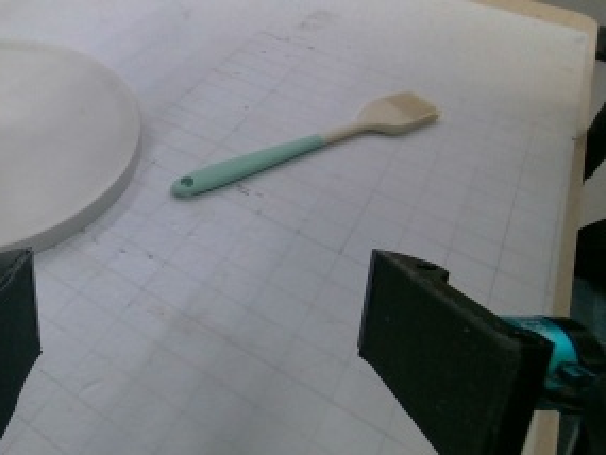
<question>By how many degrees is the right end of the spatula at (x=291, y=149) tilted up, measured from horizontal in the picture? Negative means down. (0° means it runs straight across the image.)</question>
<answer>20</answer>
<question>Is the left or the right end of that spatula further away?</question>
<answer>right</answer>
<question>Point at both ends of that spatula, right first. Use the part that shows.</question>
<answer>(x=434, y=98) and (x=172, y=192)</answer>
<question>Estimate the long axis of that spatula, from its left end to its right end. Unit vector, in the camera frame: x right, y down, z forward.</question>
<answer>x=0.73, y=-0.33, z=0.60</answer>
